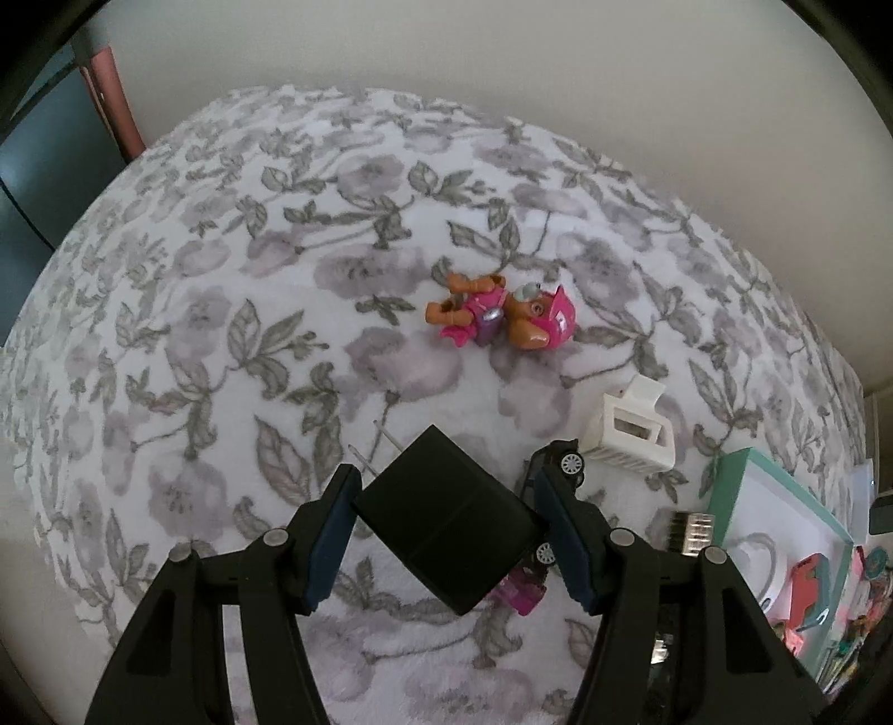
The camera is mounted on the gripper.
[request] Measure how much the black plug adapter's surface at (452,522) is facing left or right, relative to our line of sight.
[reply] 0 deg
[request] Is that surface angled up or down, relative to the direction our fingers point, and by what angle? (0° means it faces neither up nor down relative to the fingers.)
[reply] 35 deg up
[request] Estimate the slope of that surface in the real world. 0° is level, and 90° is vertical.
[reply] 4 deg
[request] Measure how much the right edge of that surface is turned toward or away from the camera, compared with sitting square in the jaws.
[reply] 2 deg toward the camera
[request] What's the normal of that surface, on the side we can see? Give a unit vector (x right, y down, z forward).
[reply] (-0.01, -0.40, -0.92)
